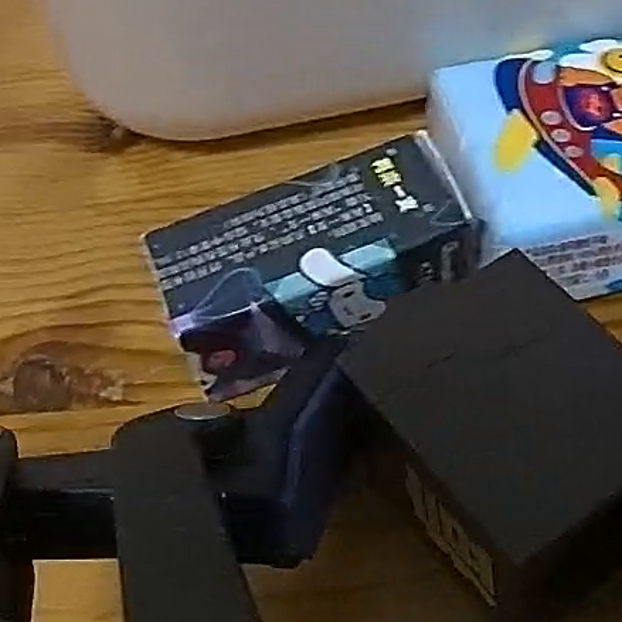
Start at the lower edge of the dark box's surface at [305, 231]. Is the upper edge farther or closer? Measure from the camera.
Farther

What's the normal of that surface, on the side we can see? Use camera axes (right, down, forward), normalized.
[-0.12, -0.58, -0.81]

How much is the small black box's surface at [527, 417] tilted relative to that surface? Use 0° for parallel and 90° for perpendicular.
3 deg

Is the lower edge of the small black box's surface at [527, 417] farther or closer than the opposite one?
Closer

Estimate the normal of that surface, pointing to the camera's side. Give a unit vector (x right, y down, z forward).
[-0.17, -0.58, -0.79]

